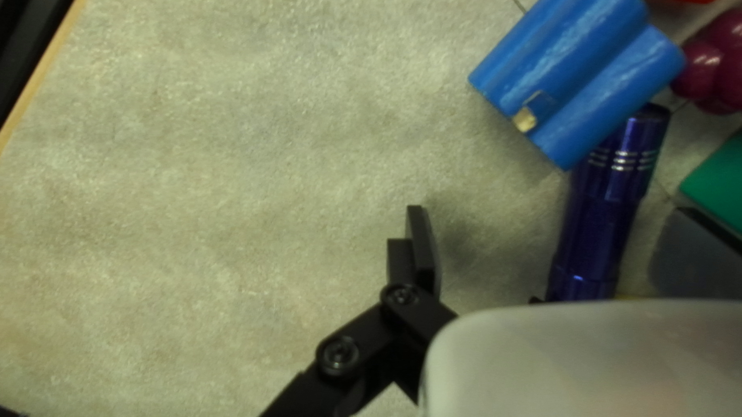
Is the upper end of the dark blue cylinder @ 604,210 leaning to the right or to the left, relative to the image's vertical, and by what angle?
right by 21°
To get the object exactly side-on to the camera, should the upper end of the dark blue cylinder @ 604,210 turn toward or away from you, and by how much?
turn it away from me by 28°
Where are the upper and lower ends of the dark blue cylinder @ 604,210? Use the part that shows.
645,102 and 567,309
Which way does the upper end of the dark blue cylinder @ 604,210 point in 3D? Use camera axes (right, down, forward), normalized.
x=0.02, y=-0.85, z=-0.53
